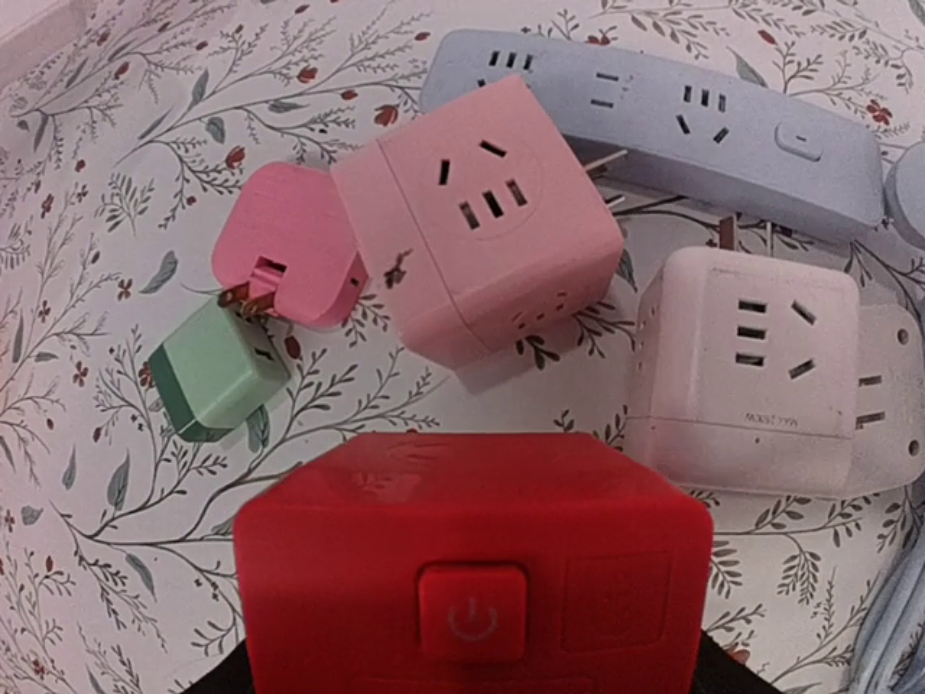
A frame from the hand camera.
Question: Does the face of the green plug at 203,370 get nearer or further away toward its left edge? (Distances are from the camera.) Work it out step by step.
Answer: Normal (right, down, forward): [-0.15, -0.16, -0.98]
Result: Further away.

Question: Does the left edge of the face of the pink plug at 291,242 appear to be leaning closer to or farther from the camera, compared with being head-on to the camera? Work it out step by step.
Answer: Normal (right, down, forward): [-0.19, -0.13, -0.97]
Result: Farther.

